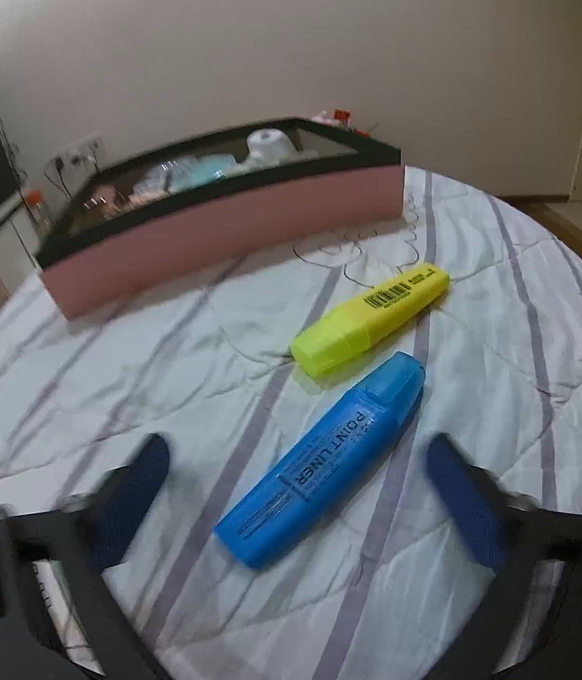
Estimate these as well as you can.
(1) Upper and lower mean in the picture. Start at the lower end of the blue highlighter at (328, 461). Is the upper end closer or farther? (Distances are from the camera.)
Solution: farther
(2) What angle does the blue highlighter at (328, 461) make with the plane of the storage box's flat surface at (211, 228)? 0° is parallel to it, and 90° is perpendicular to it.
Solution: 25 degrees
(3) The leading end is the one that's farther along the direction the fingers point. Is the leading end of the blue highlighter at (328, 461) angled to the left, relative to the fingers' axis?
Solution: no
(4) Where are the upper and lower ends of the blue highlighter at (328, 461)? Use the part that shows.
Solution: (417, 360) and (230, 551)
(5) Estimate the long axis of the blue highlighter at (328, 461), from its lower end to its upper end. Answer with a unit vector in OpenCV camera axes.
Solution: (0.71, -0.58, 0.41)
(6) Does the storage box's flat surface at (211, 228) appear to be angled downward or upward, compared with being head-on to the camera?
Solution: downward
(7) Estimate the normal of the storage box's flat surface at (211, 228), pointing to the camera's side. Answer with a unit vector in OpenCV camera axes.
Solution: (0.33, 0.63, -0.70)
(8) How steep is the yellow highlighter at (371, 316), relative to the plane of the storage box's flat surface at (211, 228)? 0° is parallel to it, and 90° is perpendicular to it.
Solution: 16 degrees
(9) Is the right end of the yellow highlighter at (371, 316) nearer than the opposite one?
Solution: no
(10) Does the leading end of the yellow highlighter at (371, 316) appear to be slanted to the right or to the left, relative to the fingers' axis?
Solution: to the right
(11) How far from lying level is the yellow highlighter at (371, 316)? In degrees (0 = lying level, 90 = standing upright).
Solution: 0 degrees
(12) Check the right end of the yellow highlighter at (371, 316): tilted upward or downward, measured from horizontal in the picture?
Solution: upward
